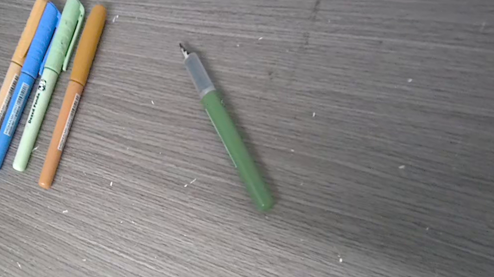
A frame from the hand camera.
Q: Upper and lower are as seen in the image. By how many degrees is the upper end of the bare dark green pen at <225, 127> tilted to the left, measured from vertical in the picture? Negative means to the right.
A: 27
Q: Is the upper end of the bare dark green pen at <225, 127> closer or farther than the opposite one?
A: Farther.
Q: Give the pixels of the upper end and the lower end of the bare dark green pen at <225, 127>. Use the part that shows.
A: <181, 42> and <268, 210>
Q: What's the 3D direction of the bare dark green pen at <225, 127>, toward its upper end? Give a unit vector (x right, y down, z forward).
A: (-0.48, -0.84, 0.28)
